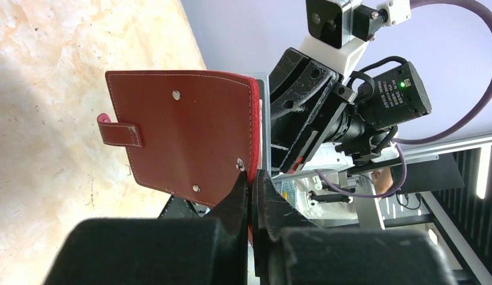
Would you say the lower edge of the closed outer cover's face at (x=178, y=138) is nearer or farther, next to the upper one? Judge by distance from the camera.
farther
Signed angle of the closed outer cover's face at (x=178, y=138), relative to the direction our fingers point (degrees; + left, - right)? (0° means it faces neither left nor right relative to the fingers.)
25
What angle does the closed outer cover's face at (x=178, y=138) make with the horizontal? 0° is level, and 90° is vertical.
75°
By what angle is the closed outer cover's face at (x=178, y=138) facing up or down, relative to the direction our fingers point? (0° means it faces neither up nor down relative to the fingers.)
up by 25°
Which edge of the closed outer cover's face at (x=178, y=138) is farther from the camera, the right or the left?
left
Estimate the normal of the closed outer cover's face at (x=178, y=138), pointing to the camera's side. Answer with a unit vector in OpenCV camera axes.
[-0.42, 0.38, -0.82]
